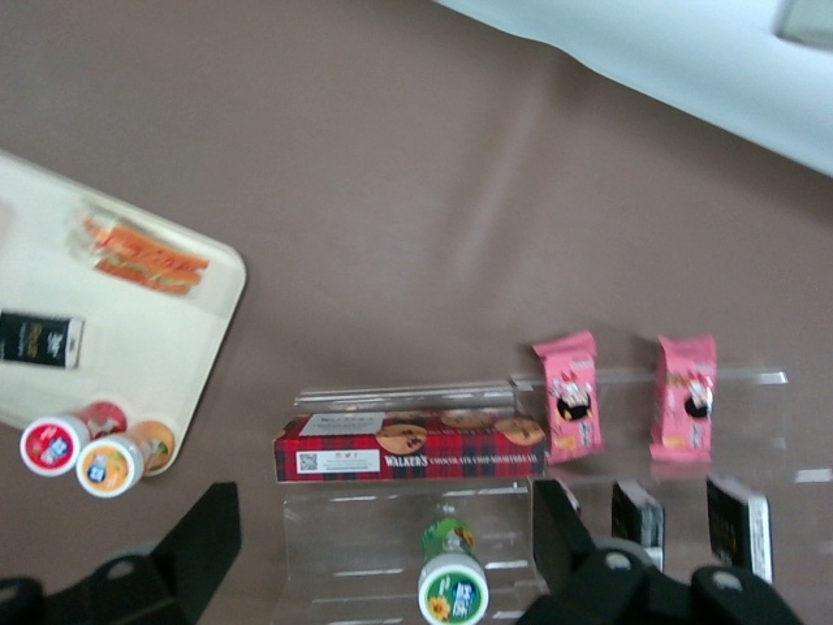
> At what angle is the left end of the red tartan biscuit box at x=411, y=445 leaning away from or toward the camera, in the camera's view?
1 deg toward.
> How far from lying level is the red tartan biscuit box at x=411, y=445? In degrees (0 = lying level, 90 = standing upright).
1 deg.
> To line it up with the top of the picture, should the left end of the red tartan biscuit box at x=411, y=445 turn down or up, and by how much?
Turn it 1 deg up.
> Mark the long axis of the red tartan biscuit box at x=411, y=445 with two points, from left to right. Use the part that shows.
x=275, y=447 and x=545, y=443
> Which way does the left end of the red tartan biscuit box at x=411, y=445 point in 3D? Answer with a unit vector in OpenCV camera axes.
x=-1.00, y=0.00, z=-0.02
